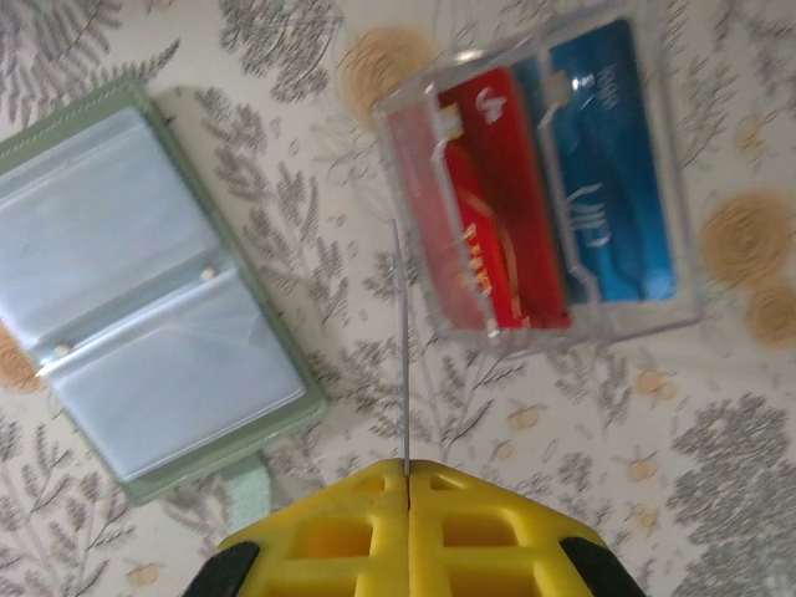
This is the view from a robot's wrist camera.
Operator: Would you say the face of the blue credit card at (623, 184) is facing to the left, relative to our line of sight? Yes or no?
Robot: yes
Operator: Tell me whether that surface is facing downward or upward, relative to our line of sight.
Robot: down
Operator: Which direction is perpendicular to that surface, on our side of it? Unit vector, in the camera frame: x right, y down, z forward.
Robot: [-0.57, 0.36, -0.74]
